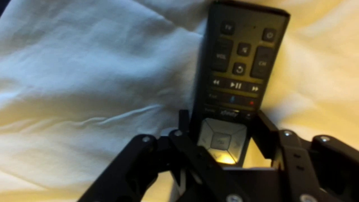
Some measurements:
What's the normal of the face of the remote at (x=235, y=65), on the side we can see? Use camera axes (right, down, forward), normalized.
x=-0.04, y=0.30, z=-0.95
